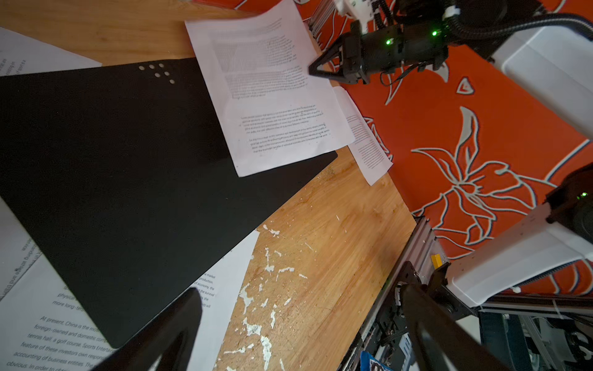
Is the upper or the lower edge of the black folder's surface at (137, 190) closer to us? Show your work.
Normal (right, down, forward): (0.55, -0.33, -0.77)
Result: lower
